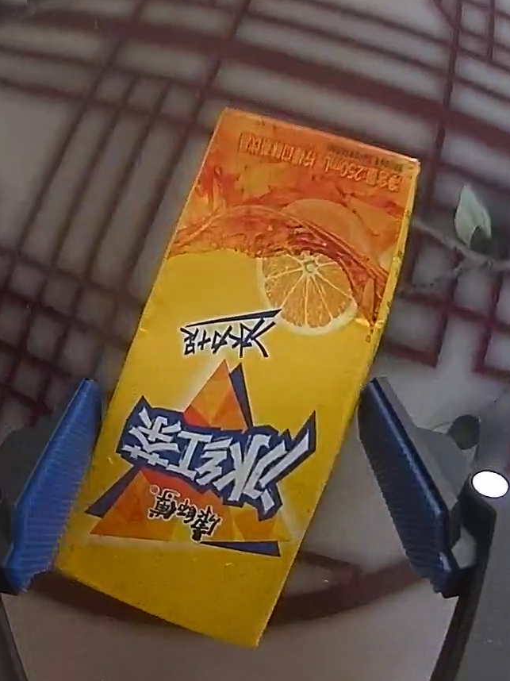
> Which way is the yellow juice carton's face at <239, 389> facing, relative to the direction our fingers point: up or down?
up
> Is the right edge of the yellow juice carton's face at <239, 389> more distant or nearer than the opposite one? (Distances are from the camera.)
nearer
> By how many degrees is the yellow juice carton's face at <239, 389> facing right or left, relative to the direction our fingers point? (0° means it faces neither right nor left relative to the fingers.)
11 degrees left
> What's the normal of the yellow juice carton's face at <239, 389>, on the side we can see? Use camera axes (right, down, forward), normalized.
(-0.11, -0.12, -0.99)
